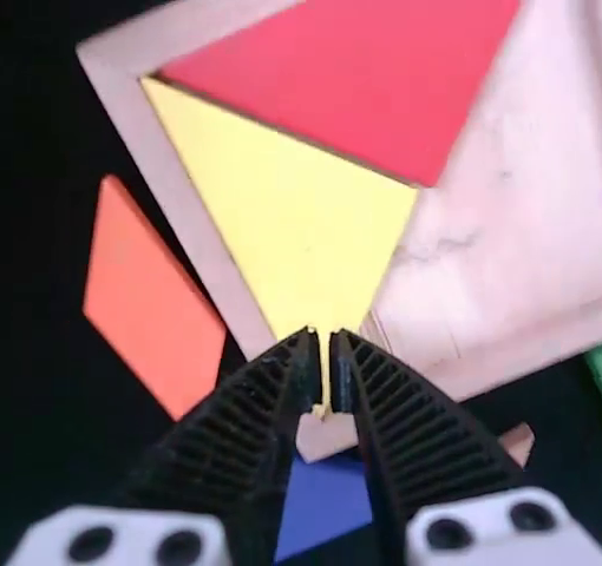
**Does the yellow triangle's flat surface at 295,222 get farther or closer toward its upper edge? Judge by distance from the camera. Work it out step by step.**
Normal (right, down, forward): (-0.03, 0.32, -0.95)
Result: closer

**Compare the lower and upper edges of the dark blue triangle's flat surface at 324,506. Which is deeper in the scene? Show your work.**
Normal (right, down, forward): (0.03, 0.32, -0.95)
Result: the lower edge

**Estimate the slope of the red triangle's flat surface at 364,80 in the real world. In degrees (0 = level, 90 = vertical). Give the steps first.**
Normal (right, down, forward): (-0.02, 0.31, -0.95)
Up: (-0.05, 0.31, -0.95)
Result: 2°

